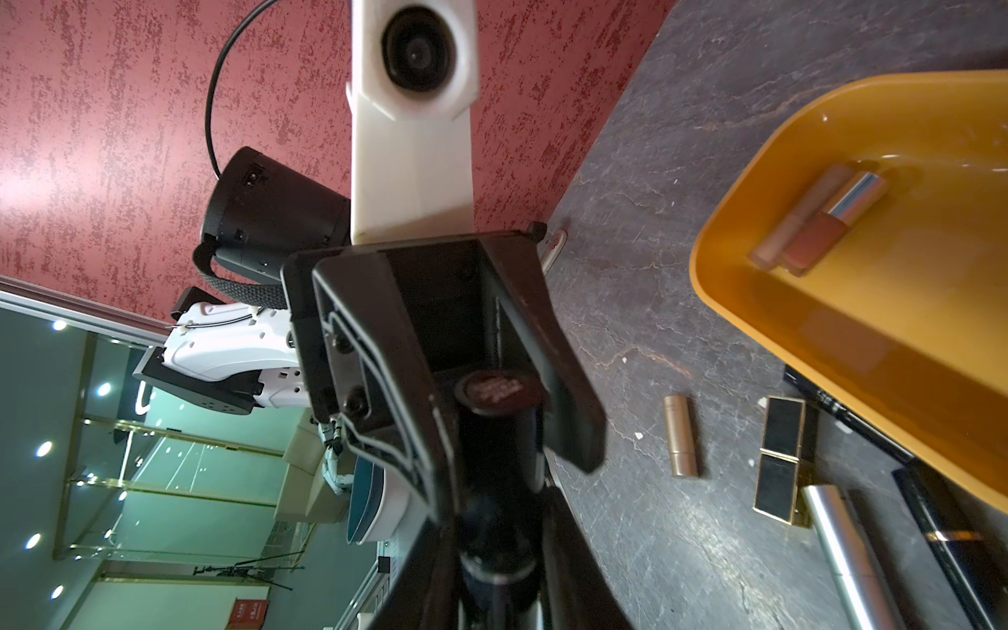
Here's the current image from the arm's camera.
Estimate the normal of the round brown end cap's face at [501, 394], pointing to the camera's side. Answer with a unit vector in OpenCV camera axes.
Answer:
x=-0.02, y=-0.90, z=-0.45
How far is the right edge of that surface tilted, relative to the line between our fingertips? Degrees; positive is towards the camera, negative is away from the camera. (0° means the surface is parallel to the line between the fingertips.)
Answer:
2
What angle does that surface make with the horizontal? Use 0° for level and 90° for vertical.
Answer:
58 deg
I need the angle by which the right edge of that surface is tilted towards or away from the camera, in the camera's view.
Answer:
2 deg towards
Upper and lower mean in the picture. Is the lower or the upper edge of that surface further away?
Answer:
upper
